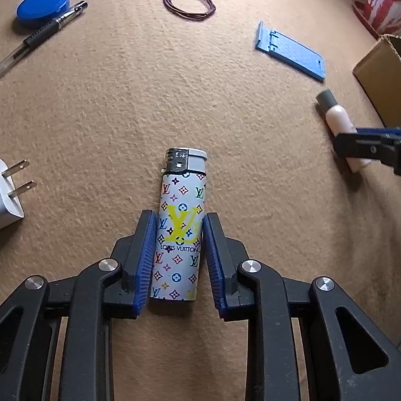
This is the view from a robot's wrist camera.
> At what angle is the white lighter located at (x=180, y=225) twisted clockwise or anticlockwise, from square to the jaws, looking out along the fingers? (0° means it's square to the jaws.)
5° clockwise
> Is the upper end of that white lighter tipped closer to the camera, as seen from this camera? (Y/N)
N
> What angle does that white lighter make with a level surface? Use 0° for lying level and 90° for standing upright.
0°
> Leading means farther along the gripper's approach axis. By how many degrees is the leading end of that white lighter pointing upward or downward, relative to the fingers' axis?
51° up
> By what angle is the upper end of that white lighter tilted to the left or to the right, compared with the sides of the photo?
4° right
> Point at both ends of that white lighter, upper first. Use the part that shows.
(x=185, y=147) and (x=174, y=301)
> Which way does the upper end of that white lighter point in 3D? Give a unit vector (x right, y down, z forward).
[0.04, -0.97, 0.23]
